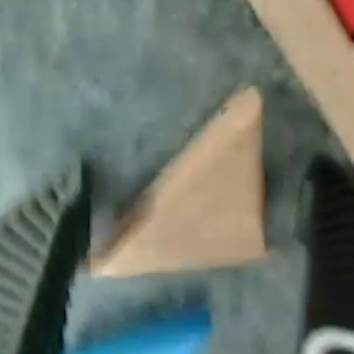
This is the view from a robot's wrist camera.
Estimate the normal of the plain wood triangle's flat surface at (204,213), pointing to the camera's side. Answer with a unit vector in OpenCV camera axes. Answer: [0.13, 0.52, -0.85]
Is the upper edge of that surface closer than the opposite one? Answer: yep
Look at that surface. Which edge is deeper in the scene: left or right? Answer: right
